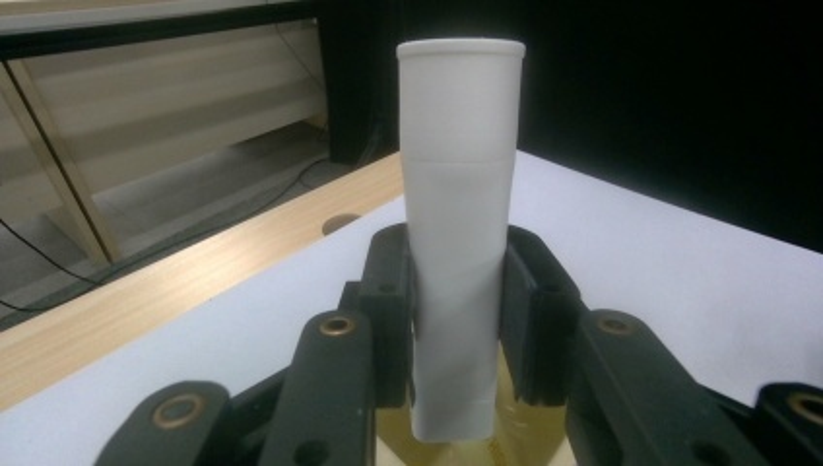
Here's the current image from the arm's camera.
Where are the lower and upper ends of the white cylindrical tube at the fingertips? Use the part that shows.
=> (457,441) and (456,38)
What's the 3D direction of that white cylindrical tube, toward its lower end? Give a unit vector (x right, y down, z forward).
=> [0.03, 0.96, 0.28]
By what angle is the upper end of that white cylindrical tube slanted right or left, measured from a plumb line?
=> left by 8 deg
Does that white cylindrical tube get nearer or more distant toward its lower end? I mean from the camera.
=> more distant
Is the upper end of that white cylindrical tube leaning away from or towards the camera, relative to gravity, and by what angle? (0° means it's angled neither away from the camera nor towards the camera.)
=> away by 19 deg
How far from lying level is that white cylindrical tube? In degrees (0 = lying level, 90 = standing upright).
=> 69 deg
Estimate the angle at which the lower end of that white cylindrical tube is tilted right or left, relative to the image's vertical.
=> 0 deg
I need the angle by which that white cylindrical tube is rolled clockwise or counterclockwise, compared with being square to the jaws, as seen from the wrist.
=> counterclockwise by 2 deg
